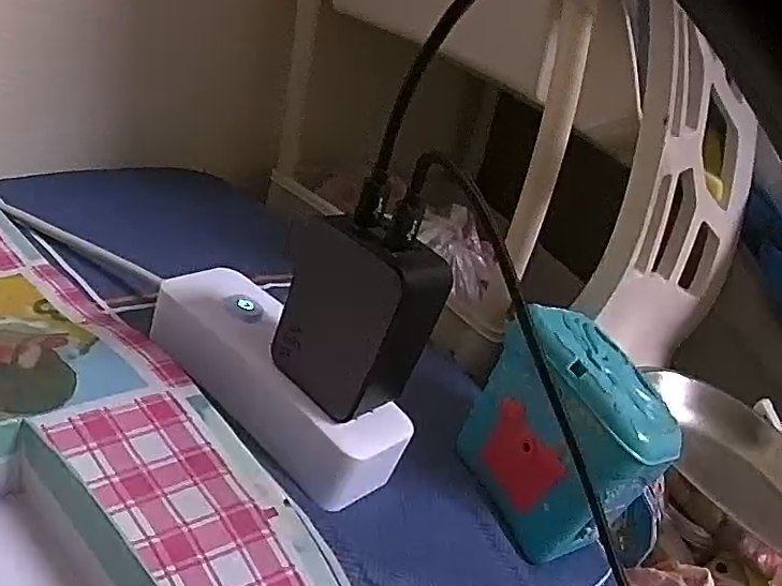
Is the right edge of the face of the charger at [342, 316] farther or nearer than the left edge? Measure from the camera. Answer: Nearer
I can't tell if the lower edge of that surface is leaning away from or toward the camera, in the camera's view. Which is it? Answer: Away
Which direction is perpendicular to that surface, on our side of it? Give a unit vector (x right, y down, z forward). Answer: (-0.48, 0.19, -0.86)
